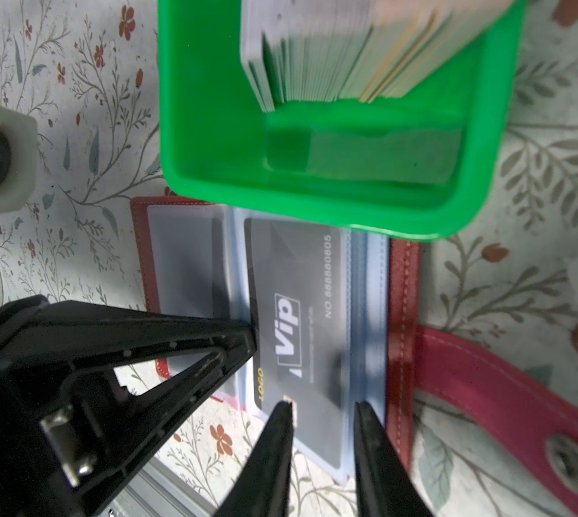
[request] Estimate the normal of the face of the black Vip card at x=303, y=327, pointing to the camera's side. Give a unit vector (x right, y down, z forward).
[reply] (-0.67, 0.16, -0.72)
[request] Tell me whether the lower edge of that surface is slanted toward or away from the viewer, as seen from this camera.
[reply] Away.
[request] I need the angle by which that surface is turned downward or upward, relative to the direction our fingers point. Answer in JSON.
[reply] {"direction": "up", "degrees": 16}
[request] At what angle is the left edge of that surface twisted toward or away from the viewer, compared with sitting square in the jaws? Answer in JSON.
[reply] {"direction": "away", "degrees": 36}
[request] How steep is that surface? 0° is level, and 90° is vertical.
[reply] 5 degrees.
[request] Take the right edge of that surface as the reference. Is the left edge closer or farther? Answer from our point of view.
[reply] Farther.
